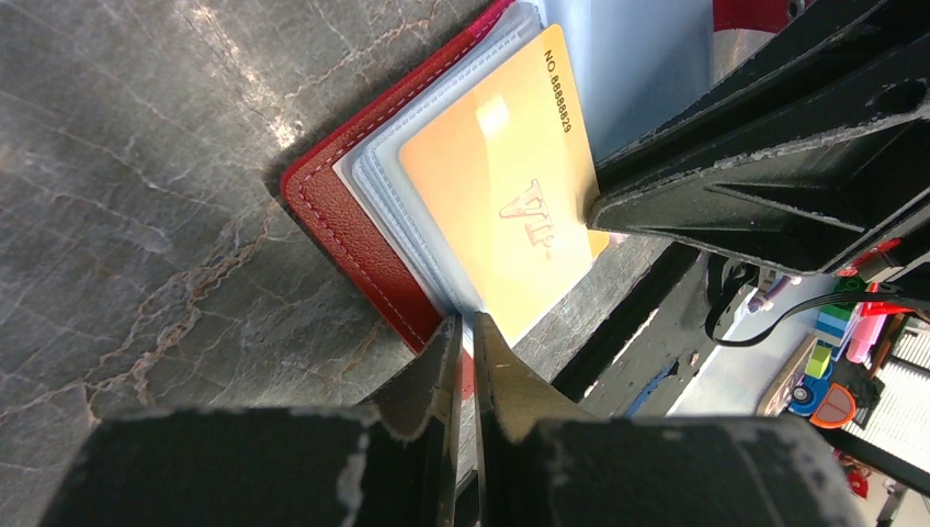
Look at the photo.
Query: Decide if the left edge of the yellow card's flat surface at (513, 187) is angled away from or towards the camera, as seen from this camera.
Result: Towards
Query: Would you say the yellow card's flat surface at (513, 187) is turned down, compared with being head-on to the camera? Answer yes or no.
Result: Yes
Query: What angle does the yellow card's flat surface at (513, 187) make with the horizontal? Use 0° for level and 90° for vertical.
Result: 5°
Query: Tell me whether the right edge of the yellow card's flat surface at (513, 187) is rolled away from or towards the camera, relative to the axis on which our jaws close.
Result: Away
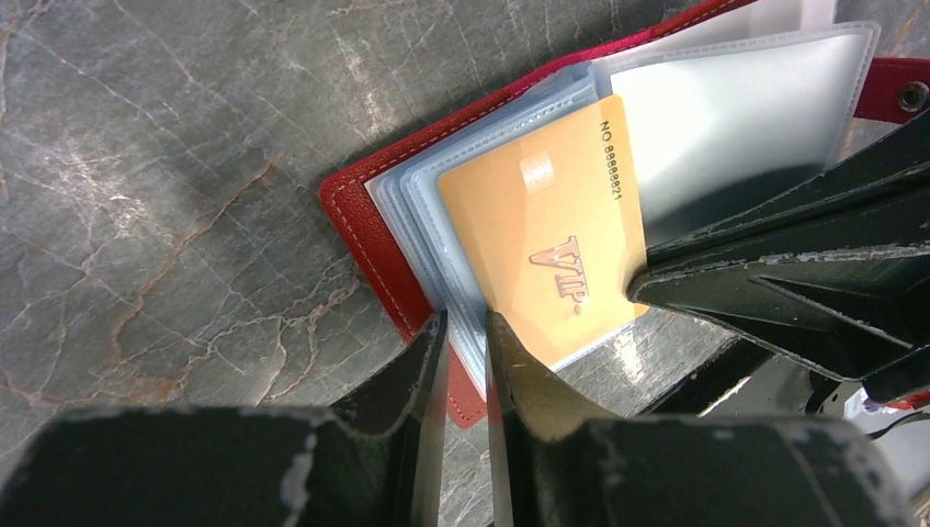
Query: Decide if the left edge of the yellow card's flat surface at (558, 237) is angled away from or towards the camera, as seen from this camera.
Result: Towards
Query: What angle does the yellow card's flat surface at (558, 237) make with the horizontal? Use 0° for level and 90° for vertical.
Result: 11°
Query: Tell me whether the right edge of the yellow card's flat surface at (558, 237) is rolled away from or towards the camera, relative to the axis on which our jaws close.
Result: Away
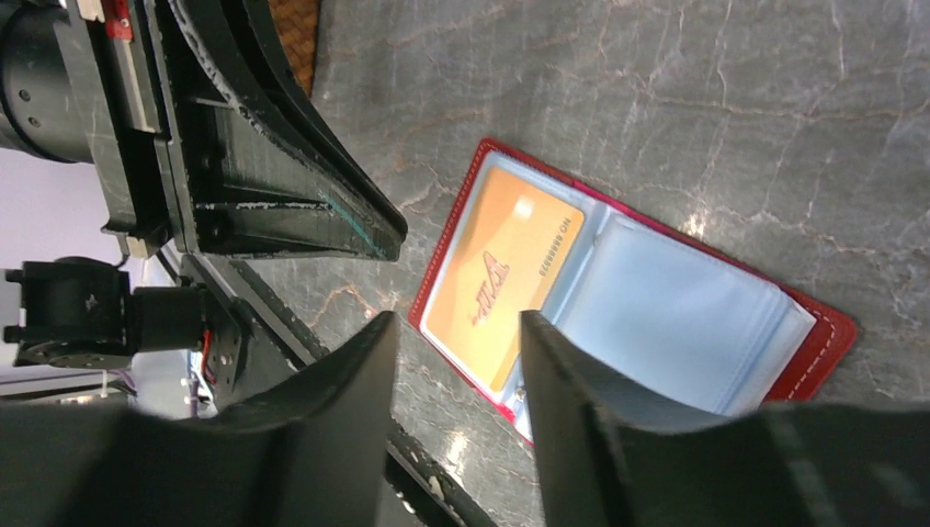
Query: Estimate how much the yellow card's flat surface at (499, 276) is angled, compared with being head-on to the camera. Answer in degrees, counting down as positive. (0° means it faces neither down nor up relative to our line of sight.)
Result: -2
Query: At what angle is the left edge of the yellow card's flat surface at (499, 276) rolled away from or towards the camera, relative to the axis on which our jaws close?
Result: Away by 44°
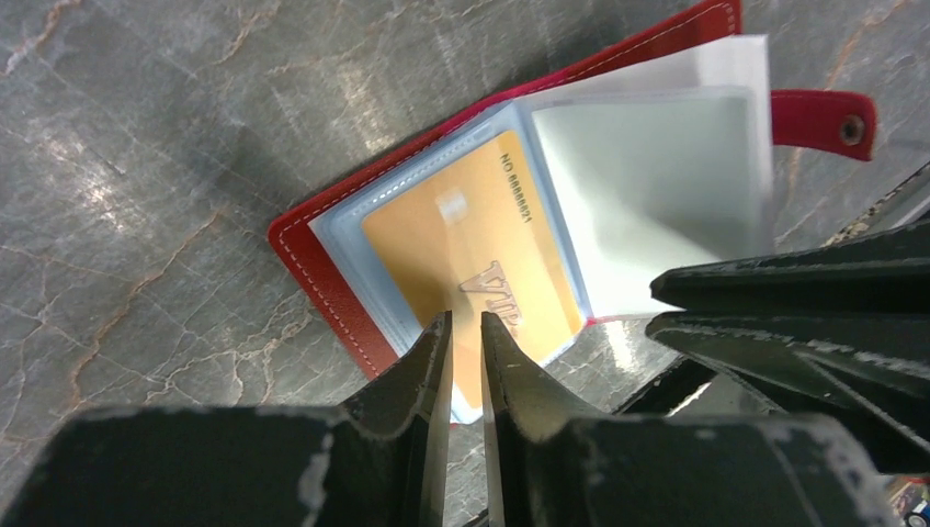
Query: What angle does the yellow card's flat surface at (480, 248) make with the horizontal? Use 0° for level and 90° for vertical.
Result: 1°
